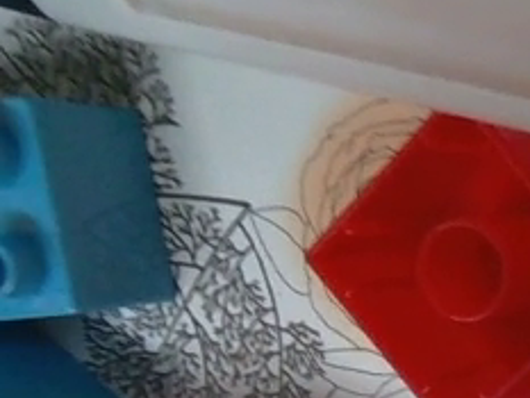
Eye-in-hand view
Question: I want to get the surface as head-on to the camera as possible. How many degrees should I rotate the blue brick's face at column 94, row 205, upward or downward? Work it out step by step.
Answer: Normal (right, down, forward): [0.73, -0.12, -0.68]
Result: Turn it down by 9°

